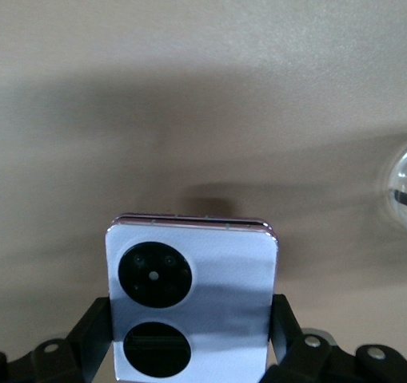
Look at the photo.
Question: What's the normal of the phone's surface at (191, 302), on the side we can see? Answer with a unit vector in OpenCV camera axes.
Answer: x=-0.05, y=0.22, z=-0.97

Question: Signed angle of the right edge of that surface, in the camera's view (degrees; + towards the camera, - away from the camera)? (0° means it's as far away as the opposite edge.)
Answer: 6

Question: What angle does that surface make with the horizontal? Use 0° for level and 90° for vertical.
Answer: 7°.

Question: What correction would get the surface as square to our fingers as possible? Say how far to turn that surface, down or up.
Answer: Turn it 6° up.

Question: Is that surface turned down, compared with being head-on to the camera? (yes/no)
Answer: Yes.

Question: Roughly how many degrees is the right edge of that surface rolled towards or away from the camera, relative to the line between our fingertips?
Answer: 2° towards the camera.

